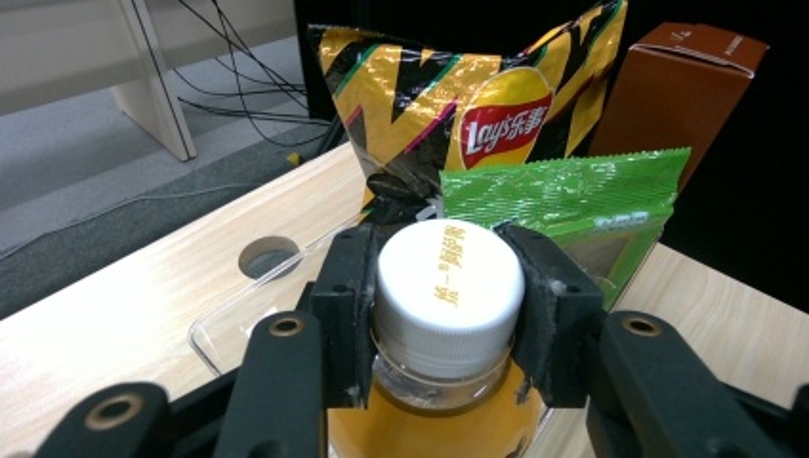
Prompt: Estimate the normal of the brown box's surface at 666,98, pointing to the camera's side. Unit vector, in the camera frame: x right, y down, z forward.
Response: (-0.62, 0.53, -0.58)

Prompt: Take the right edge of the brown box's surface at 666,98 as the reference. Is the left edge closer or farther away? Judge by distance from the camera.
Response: farther away

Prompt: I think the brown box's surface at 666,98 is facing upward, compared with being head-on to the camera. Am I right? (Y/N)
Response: N

